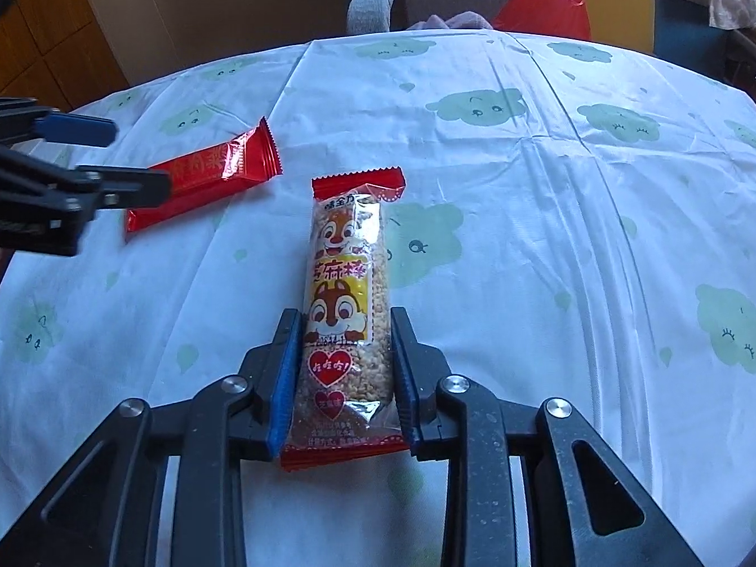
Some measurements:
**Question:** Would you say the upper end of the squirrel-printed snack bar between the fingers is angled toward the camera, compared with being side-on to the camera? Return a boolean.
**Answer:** False

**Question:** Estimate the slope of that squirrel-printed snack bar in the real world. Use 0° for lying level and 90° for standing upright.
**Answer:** 2°

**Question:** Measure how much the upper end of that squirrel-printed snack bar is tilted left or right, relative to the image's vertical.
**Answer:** 1° right

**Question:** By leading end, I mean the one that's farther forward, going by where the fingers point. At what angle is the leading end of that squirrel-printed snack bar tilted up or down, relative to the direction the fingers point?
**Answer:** 38° up

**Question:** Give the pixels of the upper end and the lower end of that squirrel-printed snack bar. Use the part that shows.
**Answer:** column 350, row 165 and column 343, row 474

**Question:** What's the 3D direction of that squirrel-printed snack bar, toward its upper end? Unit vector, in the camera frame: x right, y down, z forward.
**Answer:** [-0.03, -0.88, 0.47]

